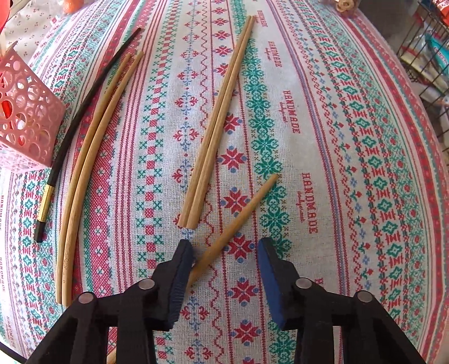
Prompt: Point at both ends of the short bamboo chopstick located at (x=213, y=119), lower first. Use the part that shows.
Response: (x=182, y=226) and (x=249, y=16)

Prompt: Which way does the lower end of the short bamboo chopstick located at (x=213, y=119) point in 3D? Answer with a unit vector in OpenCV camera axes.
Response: [-0.24, 0.94, -0.25]

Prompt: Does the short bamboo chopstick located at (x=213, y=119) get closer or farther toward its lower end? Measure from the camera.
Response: Closer

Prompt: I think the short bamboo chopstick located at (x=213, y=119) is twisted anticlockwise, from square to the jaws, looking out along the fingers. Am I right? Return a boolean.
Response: False

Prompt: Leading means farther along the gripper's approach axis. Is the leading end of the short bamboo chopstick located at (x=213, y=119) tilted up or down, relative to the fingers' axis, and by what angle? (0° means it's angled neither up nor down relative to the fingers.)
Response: 62° up

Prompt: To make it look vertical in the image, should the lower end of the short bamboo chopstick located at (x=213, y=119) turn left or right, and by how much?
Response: Turn it 18° right

